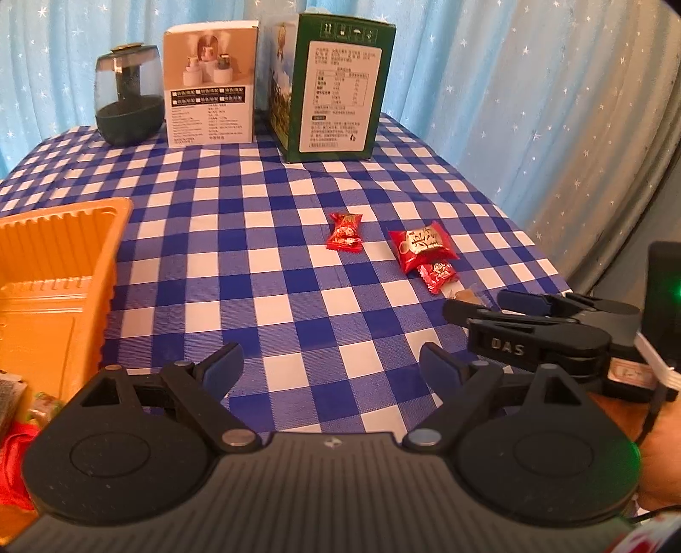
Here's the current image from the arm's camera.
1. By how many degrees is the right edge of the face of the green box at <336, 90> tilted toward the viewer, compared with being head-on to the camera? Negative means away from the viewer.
-20
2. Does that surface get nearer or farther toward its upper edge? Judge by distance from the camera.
Nearer.
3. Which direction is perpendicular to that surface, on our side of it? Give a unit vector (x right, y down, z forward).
[0.33, 0.71, -0.62]
